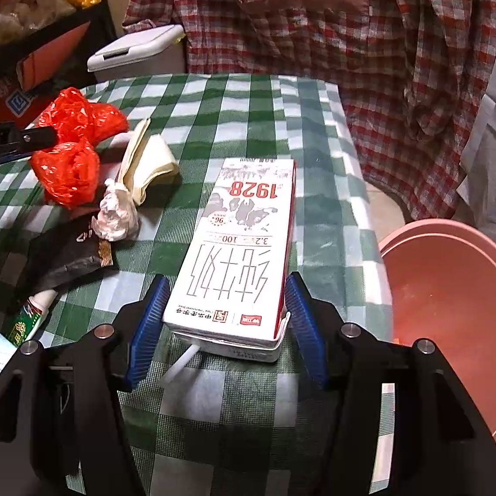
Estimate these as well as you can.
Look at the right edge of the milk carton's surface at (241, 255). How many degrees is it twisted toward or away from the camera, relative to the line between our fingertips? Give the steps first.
Normal (right, down, forward): [-0.08, -0.61, -0.79]
Line between the fingertips: [1.00, 0.00, 0.08]
Result: toward by 8 deg
